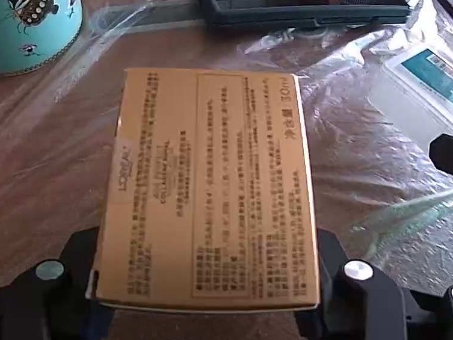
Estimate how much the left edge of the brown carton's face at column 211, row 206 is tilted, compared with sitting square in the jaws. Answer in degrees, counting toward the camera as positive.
-2

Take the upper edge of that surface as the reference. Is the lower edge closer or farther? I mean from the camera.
closer

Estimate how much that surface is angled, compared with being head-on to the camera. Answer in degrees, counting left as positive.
-1

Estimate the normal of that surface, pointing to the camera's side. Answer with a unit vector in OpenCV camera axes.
[0.05, -0.36, -0.93]

